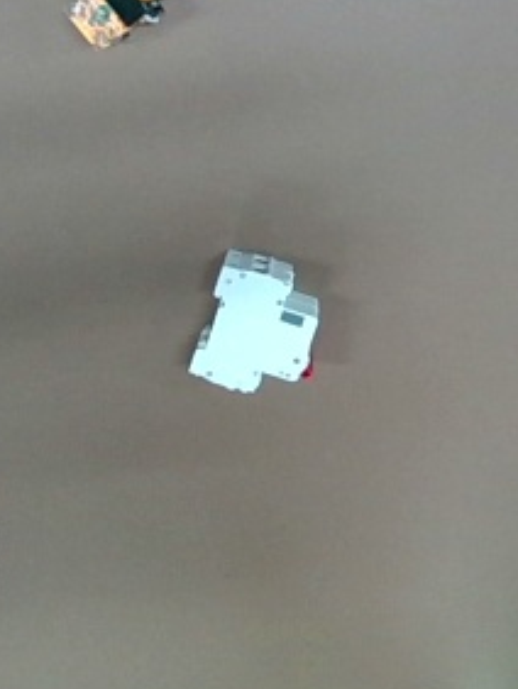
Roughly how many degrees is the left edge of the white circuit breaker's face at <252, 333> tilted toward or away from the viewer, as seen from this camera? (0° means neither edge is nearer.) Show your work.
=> Normal (right, down, forward): x=-0.08, y=0.36, z=-0.93
Result: away by 5°
